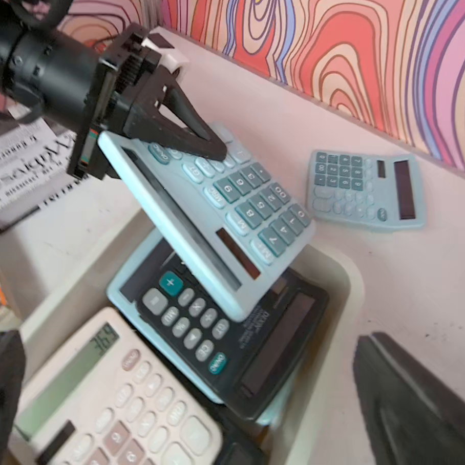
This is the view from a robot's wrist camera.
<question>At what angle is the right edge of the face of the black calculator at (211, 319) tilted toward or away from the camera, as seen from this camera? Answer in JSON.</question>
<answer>{"direction": "toward", "degrees": 6}</answer>
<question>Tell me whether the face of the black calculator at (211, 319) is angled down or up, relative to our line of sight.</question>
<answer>up</answer>
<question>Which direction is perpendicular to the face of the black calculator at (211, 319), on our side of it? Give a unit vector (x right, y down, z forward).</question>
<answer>x=-0.06, y=-0.57, z=-0.82</answer>
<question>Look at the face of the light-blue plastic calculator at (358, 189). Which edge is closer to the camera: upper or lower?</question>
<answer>lower</answer>
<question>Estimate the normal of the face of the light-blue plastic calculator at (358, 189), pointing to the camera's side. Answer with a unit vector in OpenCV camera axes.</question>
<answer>x=-0.07, y=-0.51, z=-0.86</answer>
